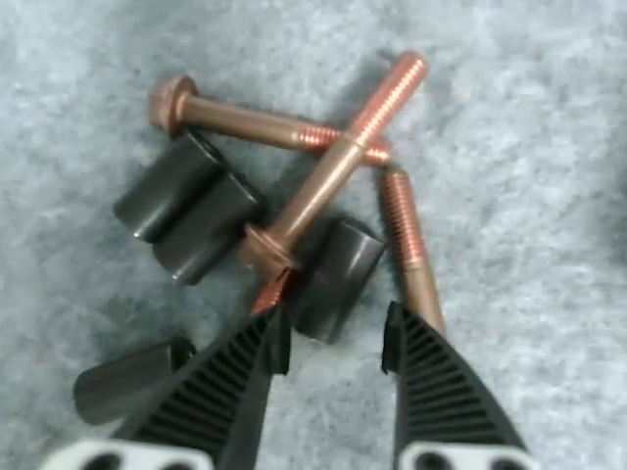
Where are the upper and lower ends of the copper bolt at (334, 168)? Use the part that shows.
(420, 56) and (255, 271)
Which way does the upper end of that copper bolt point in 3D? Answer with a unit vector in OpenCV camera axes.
[0.61, -0.79, -0.03]
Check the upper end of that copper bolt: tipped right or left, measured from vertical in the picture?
right
